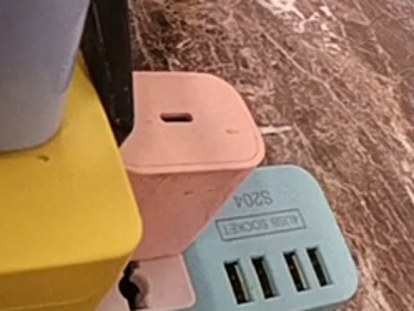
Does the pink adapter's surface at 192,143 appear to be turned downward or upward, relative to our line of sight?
Upward.

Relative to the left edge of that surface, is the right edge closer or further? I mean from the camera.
Further.

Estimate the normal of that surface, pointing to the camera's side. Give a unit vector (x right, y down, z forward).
[0.40, -0.59, -0.70]

